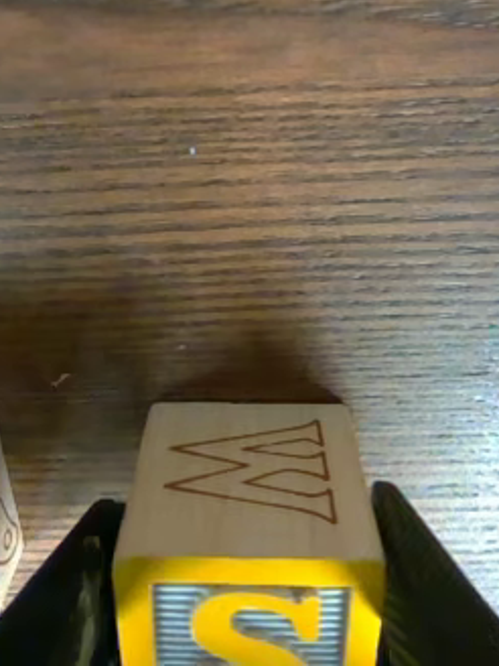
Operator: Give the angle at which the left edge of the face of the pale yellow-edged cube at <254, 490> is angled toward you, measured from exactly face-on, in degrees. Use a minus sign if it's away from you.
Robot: 1
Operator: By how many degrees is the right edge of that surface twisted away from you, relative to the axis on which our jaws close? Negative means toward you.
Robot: -1
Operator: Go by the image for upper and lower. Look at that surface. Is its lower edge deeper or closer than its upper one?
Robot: Closer.
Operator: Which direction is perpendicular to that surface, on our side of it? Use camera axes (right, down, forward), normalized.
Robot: [0.01, -0.88, -0.48]
